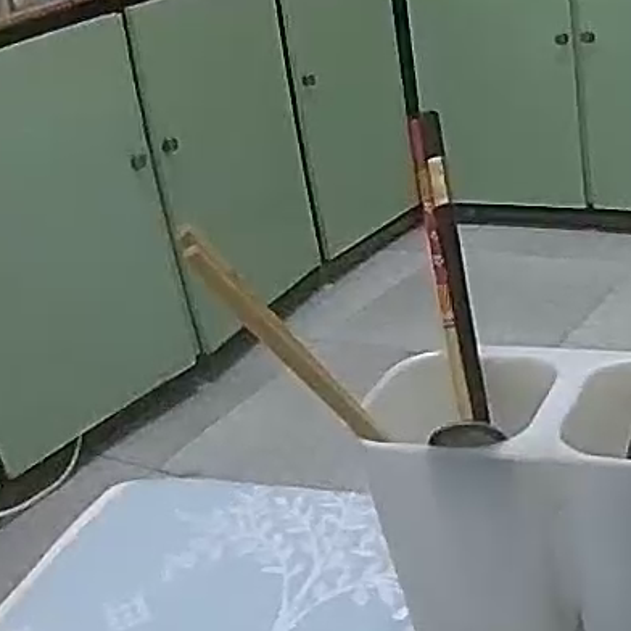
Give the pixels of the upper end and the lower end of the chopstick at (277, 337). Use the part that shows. (177, 231) and (381, 441)
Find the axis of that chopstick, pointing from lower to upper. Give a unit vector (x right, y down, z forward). [-0.63, -0.66, -0.42]
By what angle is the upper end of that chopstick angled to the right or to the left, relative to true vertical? 27° left
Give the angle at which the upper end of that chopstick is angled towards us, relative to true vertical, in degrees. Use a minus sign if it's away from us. 4
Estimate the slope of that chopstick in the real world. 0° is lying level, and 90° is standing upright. 63°
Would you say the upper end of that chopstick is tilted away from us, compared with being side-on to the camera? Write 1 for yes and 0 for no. 0
